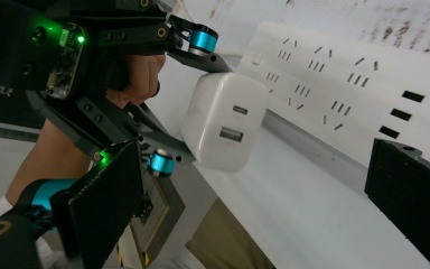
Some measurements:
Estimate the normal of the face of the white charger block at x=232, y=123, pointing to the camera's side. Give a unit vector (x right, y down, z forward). x=0.27, y=0.27, z=-0.92
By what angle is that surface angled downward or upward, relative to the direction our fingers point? up by 1 degree
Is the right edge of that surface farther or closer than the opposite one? farther
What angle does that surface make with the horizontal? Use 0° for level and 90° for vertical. 71 degrees
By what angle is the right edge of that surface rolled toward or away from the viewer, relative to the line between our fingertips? away by 18 degrees
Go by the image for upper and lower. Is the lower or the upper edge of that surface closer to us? upper
